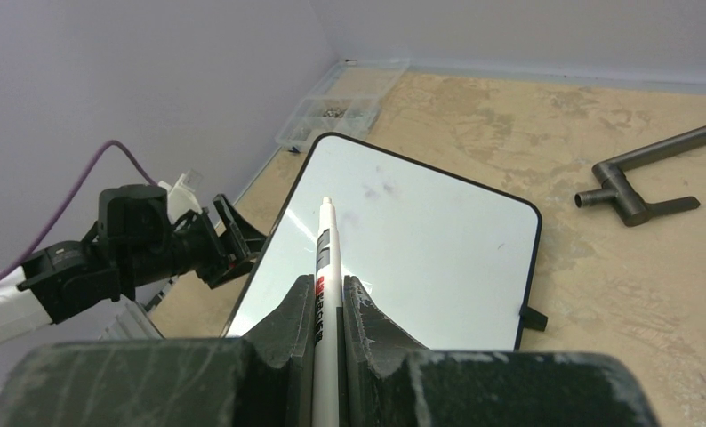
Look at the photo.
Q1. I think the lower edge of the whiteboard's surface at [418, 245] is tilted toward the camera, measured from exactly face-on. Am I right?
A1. yes

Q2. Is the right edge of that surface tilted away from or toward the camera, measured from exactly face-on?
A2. away

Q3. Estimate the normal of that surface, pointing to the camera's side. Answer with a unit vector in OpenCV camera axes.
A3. (0.10, -0.39, -0.92)

